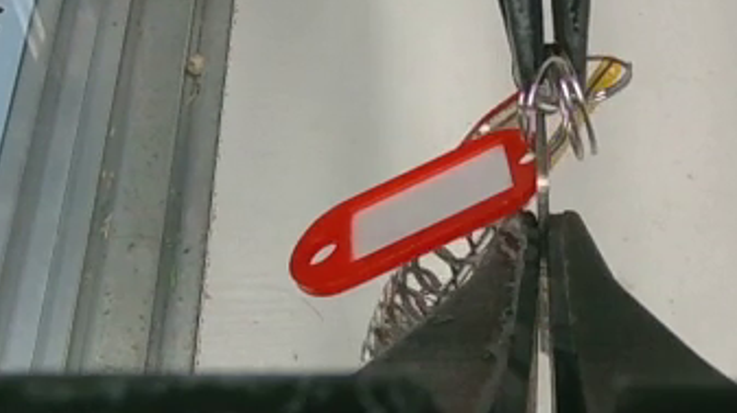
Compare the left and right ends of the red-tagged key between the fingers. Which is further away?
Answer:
left
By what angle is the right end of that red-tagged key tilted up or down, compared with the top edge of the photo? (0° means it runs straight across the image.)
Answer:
up by 24°
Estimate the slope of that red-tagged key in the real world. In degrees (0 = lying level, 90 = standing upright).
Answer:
30°
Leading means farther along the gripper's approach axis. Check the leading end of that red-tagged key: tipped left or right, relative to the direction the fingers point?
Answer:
right
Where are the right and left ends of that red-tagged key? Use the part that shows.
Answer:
<536, 164> and <291, 274>
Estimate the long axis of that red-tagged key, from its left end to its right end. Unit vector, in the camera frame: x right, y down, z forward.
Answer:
(0.88, -0.40, -0.25)
